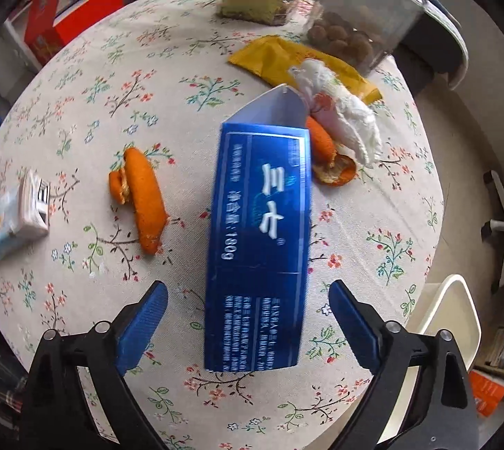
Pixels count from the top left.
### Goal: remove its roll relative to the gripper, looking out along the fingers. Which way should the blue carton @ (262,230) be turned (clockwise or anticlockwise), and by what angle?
Turn it 5° anticlockwise

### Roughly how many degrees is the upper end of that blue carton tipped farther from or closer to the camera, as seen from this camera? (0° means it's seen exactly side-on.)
6° farther

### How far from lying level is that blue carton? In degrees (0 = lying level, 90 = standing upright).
3°

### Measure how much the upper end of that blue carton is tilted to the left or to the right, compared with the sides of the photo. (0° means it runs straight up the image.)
4° right

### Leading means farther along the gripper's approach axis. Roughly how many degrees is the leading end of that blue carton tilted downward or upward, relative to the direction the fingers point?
71° up

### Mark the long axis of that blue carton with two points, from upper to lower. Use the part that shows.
(271,83) and (249,375)

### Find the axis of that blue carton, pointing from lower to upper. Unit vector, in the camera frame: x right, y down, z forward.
x=0.08, y=-0.99, z=0.09

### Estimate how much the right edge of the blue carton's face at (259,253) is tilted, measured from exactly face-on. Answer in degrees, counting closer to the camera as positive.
-6

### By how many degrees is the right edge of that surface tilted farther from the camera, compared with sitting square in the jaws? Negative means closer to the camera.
4

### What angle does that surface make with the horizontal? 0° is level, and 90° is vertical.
3°

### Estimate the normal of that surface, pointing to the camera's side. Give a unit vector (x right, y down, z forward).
x=0.08, y=-0.08, z=-0.99

